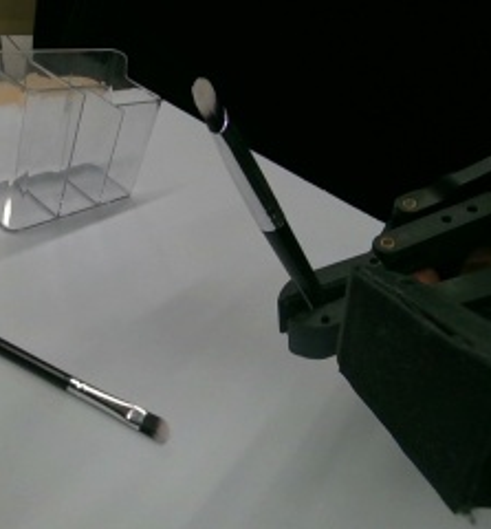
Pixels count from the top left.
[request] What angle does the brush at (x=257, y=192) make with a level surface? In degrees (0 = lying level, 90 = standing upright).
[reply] 42 degrees
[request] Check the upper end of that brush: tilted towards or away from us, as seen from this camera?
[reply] towards
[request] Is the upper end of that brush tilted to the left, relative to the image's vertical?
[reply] yes
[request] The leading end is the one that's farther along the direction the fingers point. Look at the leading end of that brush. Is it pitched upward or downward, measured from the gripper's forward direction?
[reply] down
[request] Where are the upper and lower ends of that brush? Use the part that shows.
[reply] (x=195, y=80) and (x=318, y=306)
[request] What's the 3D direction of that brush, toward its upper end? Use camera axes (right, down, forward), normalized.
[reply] x=-0.33, y=-0.50, z=-0.80
